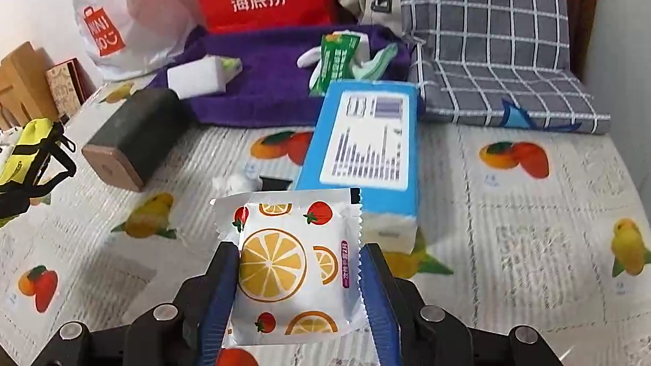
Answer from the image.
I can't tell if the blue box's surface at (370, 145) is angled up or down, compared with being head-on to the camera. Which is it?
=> up
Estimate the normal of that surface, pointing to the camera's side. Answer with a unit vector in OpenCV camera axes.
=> (-0.11, -0.63, -0.77)
